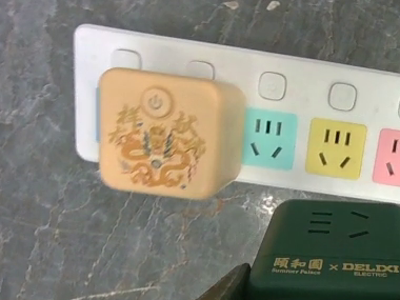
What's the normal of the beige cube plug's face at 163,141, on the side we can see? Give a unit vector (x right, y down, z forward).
[-0.28, 0.12, -0.95]
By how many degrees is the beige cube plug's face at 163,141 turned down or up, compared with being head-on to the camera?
Down by 7 degrees.
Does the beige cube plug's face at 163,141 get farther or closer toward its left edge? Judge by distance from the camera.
Farther.
